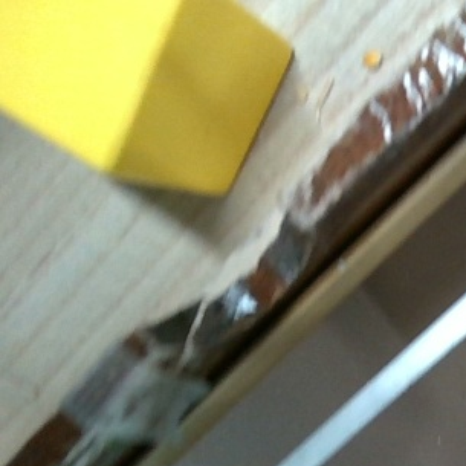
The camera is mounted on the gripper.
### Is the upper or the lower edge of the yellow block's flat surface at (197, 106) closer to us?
upper

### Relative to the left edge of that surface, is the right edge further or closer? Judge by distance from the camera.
further

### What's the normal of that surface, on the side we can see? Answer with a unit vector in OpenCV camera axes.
(0.76, 0.46, -0.47)

